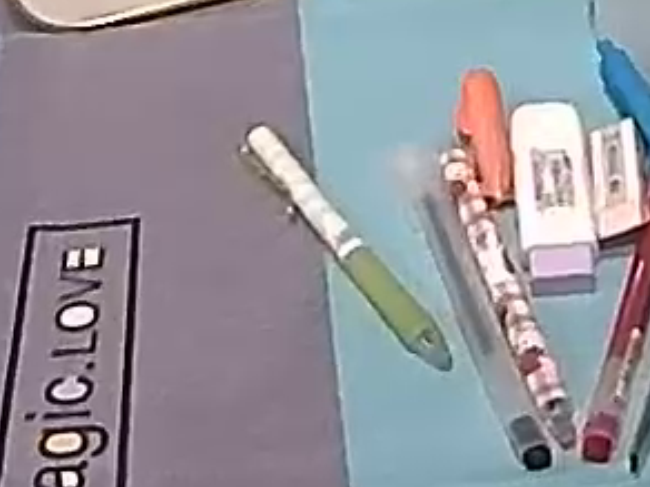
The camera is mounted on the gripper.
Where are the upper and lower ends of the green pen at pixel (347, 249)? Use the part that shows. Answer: (249, 128) and (450, 366)
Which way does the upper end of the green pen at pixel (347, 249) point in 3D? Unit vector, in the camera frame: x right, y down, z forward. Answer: (-0.48, -0.61, 0.63)
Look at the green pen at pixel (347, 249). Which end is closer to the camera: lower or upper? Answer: The lower end.
